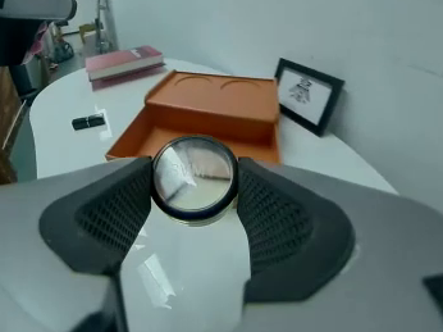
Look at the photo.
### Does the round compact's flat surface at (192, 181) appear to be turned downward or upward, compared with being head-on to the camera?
Up

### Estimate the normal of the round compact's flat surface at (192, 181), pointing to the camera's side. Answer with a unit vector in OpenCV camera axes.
x=0.01, y=-0.22, z=-0.97

